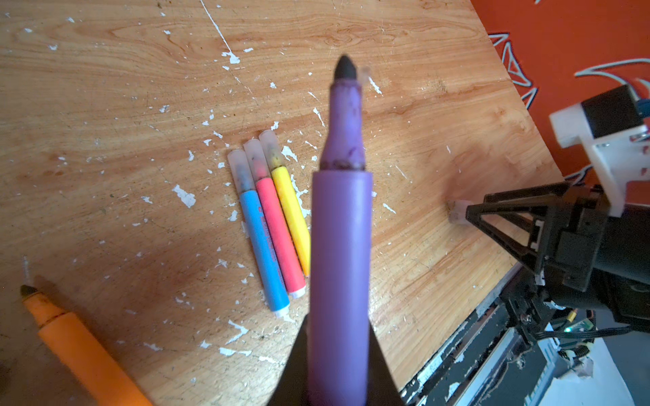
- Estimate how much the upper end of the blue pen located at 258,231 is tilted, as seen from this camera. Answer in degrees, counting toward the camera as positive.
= -7
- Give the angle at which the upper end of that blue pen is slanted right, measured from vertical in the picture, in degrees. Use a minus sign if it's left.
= -16
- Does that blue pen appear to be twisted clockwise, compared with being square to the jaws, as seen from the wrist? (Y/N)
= N
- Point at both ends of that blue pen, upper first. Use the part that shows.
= 234,150 and 283,316
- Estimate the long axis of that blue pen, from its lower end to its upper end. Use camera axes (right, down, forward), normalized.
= (-0.34, -0.93, 0.12)
